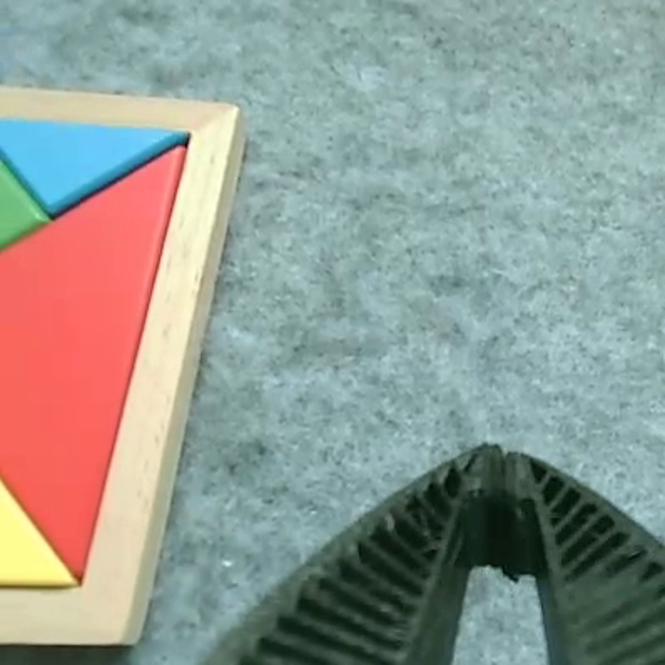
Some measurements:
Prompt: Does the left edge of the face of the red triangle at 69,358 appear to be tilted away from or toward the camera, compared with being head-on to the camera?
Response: away

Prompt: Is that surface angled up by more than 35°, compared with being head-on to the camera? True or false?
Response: false

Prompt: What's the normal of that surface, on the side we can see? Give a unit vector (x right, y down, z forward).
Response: [-0.11, -0.38, -0.92]

